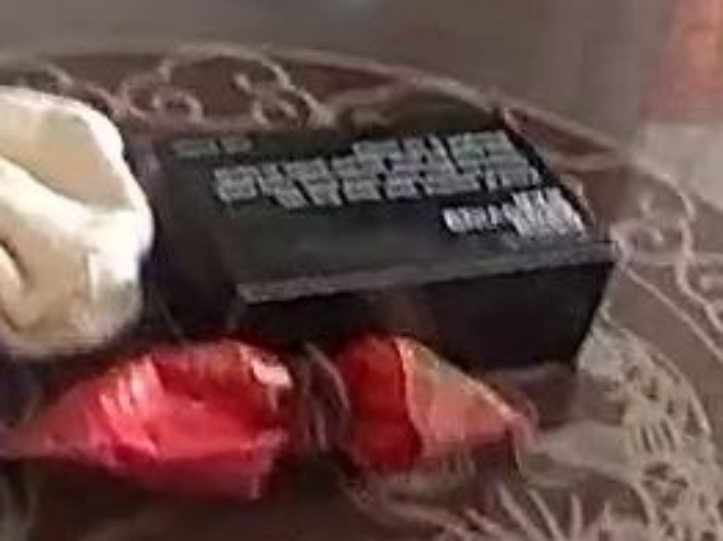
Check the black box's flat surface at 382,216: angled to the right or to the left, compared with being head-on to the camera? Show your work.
Normal (right, down, forward): x=0.21, y=-0.79, z=-0.58
Result: To the right.
